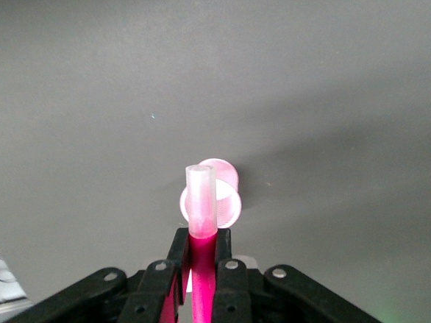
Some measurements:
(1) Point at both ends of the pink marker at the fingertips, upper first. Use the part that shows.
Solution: [199, 165] and [205, 322]
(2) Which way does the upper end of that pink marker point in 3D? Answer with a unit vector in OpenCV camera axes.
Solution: [-0.03, -0.99, -0.15]
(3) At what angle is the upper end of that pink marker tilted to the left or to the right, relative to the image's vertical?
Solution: to the left by 2 deg
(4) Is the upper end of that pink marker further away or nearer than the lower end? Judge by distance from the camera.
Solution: nearer
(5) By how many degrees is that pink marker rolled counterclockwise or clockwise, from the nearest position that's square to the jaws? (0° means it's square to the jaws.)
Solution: 0 deg
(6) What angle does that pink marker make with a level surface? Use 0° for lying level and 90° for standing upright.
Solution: 11 deg
